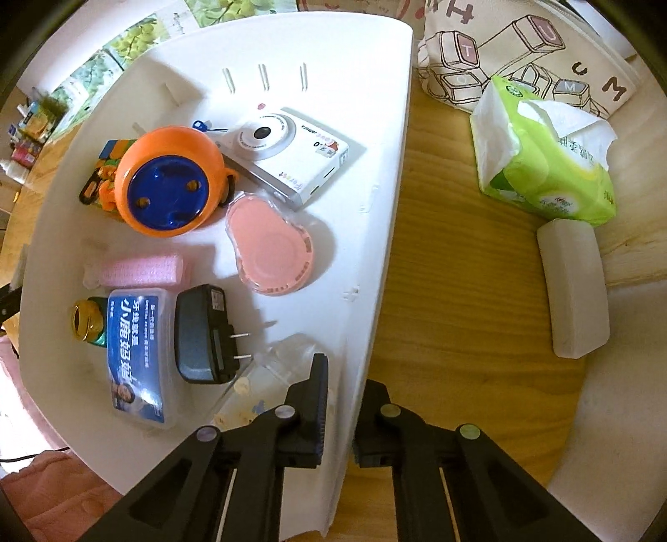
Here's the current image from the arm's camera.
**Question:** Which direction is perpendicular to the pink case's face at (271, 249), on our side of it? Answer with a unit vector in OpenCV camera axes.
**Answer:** (-0.05, -0.22, -0.97)

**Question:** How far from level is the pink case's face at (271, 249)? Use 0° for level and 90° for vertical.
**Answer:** 2 deg

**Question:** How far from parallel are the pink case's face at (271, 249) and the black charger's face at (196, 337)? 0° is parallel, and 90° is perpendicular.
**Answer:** 3 deg

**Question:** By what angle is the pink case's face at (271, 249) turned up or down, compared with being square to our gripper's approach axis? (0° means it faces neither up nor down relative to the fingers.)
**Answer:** 22 deg up

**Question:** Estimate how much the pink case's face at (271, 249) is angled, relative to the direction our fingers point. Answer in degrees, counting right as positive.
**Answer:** -2

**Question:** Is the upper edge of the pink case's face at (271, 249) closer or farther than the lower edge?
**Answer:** farther

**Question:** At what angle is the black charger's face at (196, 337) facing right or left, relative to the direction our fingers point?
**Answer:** 3 deg left

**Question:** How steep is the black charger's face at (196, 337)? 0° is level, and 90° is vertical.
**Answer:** 5 deg

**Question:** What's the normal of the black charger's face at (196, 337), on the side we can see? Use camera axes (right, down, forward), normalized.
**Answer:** (-0.07, -0.27, -0.96)

